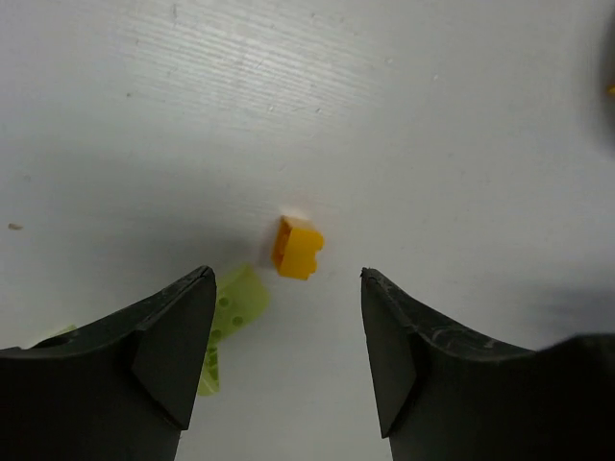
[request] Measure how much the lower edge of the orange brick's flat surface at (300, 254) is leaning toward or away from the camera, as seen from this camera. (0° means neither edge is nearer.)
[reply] 18 degrees away
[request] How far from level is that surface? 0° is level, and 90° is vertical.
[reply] 3 degrees
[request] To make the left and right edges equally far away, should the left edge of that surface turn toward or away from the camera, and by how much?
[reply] turn it 11 degrees away from the camera
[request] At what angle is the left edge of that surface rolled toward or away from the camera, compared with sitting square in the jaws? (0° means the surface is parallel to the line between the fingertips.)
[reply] 11 degrees toward
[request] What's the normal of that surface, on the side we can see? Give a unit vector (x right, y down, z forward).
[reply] x=0.20, y=0.24, z=-0.95
